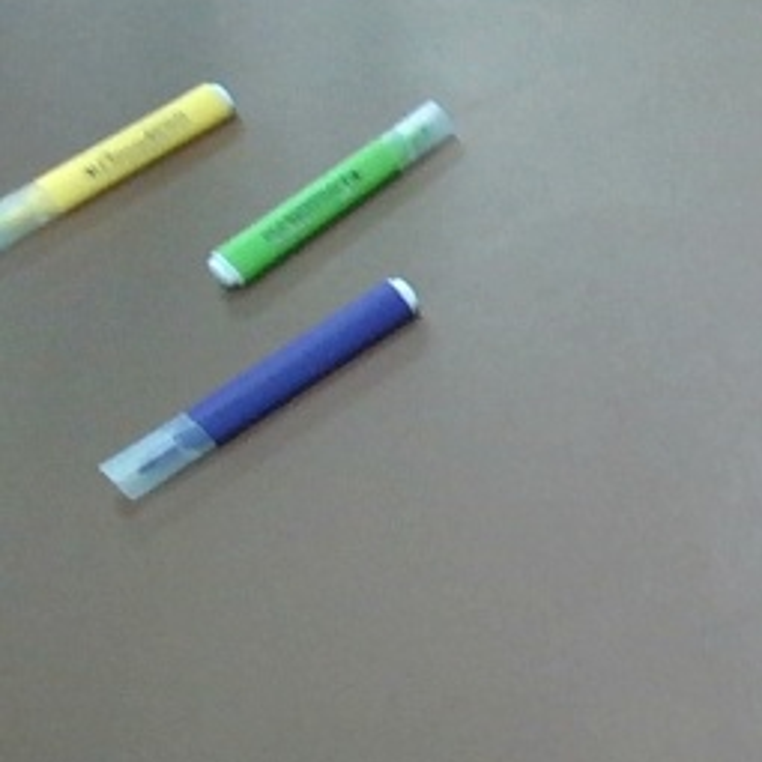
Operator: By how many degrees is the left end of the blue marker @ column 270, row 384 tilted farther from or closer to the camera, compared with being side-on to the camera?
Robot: 8° closer
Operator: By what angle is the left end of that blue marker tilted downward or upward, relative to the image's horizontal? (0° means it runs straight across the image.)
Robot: 33° down
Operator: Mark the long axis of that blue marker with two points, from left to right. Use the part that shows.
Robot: column 115, row 485 and column 413, row 290
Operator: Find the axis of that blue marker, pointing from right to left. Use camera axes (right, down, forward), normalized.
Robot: [-0.78, 0.59, -0.21]
